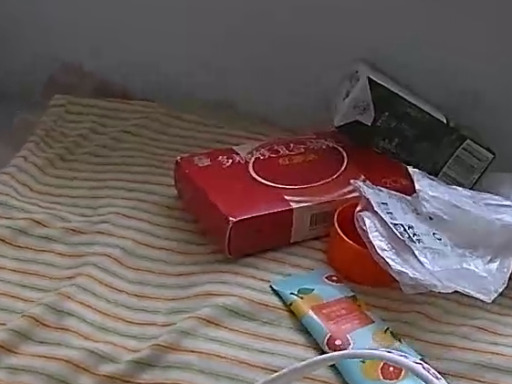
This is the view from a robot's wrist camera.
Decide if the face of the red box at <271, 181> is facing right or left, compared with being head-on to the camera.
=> right
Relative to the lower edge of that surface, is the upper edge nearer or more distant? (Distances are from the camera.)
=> more distant
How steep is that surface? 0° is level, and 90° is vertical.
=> 3°
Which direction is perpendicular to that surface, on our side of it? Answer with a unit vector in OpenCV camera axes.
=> [0.10, -0.85, -0.53]
